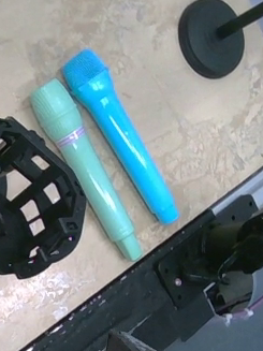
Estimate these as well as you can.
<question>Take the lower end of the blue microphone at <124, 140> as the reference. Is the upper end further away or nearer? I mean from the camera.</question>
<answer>Nearer</answer>
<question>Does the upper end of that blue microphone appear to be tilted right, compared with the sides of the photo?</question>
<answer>No</answer>
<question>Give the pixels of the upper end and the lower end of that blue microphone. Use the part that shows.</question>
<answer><73, 57> and <173, 221></answer>
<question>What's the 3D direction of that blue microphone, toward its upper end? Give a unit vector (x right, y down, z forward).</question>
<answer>(-0.50, -0.82, -0.29)</answer>
